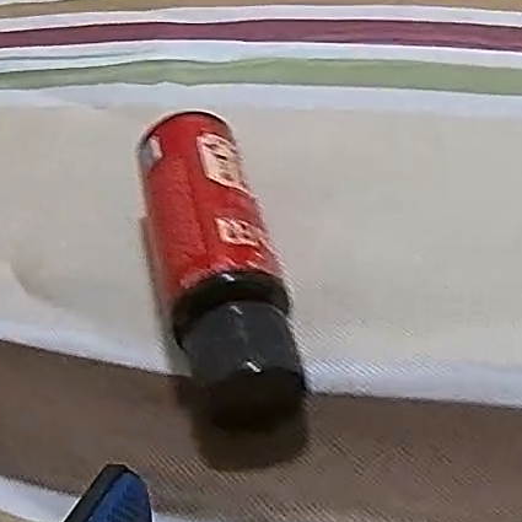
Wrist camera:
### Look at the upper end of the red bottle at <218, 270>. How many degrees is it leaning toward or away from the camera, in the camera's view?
38 deg away.

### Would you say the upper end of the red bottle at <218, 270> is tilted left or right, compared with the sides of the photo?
Left.

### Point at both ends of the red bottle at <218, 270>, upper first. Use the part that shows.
<178, 113> and <264, 426>

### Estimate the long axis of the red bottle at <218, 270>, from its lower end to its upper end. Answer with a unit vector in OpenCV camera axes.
(-0.25, -0.77, 0.59)

